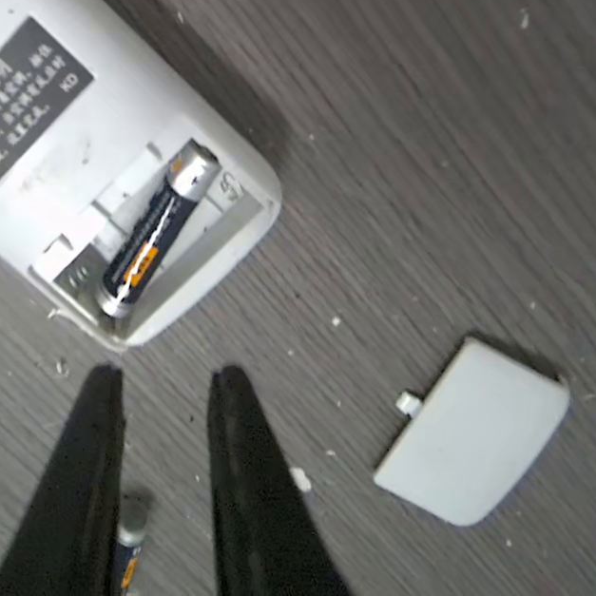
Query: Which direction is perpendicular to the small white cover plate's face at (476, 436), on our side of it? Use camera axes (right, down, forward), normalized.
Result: (0.12, 0.58, -0.81)
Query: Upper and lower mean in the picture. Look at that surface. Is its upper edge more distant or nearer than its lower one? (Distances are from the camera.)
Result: Nearer.
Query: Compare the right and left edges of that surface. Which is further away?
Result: The right edge.
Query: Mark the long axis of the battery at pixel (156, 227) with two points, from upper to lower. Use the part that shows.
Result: (205, 148) and (104, 313)
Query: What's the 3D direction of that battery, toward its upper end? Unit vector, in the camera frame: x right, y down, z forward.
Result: (0.57, -0.73, -0.39)
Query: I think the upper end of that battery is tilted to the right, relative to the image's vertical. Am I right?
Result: Yes.
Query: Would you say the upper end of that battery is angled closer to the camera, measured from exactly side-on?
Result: Yes.
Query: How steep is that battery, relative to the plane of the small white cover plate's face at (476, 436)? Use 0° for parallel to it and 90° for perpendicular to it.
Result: 2°.
